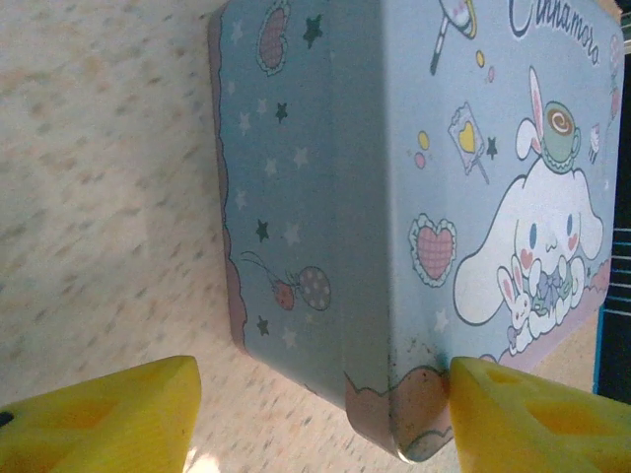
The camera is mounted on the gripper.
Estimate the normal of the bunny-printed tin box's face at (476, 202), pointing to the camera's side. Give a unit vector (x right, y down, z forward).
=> (0.64, 0.07, -0.76)
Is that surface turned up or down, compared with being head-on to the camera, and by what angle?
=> Down by 2°.
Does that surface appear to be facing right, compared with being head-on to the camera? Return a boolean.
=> True
